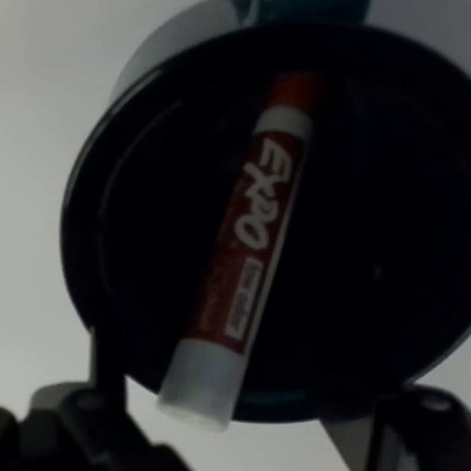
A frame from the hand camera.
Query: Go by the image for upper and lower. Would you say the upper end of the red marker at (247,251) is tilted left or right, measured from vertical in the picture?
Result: right
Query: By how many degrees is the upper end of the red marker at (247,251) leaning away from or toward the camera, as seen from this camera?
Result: 26 deg away
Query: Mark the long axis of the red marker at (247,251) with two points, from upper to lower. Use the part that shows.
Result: (306,72) and (192,419)
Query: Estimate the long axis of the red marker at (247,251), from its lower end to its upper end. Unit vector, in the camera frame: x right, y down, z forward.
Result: (0.28, -0.86, 0.43)
